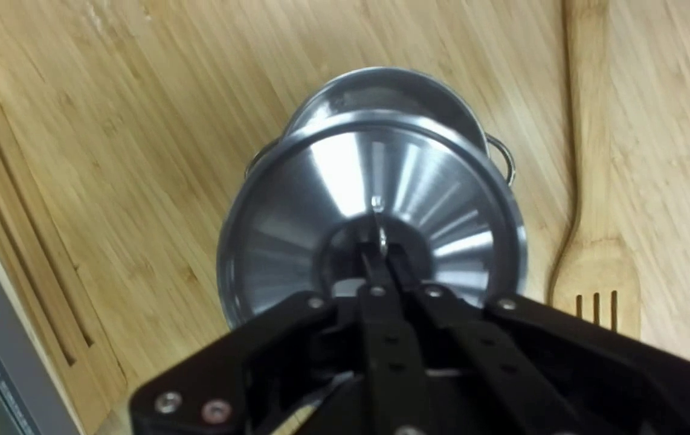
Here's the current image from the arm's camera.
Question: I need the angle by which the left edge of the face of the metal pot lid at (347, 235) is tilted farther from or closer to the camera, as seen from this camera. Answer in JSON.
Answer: {"direction": "closer", "degrees": 4}

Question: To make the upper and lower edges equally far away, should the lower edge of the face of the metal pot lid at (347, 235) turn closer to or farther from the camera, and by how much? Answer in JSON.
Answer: {"turn": "closer", "degrees": 9}

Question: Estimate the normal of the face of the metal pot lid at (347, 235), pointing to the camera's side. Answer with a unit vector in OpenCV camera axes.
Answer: [0.07, 0.11, -0.99]

